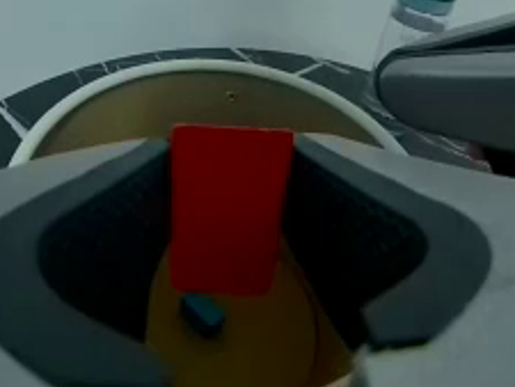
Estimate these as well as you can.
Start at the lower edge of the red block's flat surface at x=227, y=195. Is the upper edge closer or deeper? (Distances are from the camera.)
closer
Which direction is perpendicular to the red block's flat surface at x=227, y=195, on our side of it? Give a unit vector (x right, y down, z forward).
[0.04, 0.50, -0.86]
